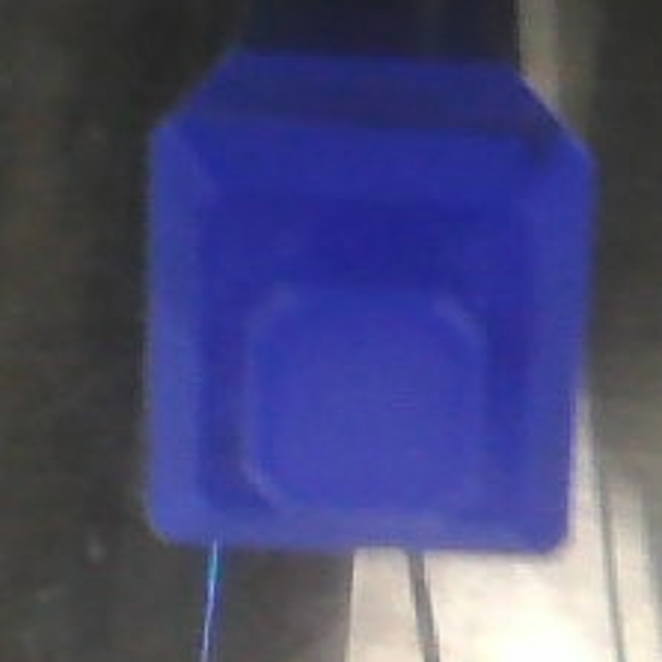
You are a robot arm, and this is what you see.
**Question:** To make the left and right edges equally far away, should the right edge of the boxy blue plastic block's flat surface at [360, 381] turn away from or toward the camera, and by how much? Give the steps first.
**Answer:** Normal (right, down, forward): x=-0.03, y=0.25, z=-0.97
Result: 0°

